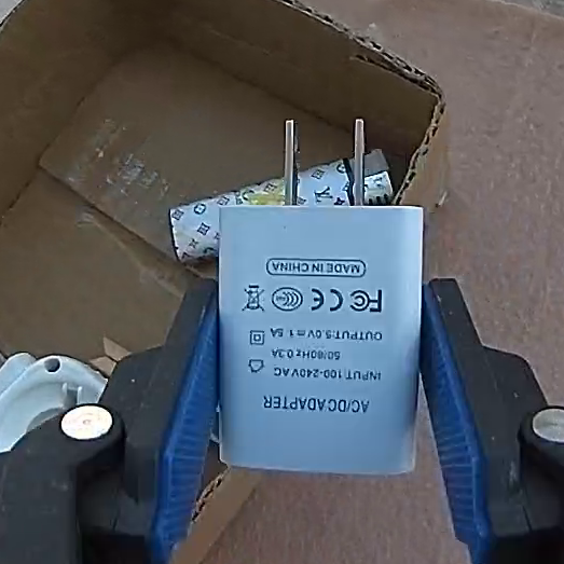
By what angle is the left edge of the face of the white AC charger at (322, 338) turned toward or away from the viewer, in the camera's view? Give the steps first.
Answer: Normal (right, down, forward): [-0.17, 0.02, -0.99]
Result: Away by 6°.
